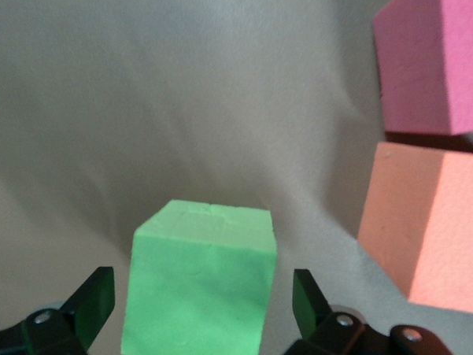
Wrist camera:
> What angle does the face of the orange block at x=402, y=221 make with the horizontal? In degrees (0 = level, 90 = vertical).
89 deg
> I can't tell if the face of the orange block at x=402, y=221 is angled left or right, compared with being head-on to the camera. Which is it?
left
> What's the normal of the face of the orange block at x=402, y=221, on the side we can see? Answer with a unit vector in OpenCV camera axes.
[-0.99, -0.15, 0.03]
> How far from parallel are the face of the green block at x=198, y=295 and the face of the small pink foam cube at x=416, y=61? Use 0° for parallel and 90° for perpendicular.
87 deg
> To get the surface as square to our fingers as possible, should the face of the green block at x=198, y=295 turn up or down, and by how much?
turn it 2 deg up
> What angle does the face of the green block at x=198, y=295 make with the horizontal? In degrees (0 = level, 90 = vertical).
2 deg
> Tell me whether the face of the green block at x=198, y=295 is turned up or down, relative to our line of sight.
down
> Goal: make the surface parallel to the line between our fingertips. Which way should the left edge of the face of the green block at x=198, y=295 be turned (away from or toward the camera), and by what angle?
turn it 4 deg toward the camera
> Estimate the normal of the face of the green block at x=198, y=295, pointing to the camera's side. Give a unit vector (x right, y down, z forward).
[-0.02, 0.14, -0.99]
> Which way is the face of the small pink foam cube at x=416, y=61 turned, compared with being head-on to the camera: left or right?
left
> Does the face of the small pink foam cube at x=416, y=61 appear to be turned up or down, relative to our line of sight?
down
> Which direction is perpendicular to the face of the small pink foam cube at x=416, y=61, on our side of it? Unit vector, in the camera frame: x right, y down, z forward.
[-0.98, 0.15, 0.10]
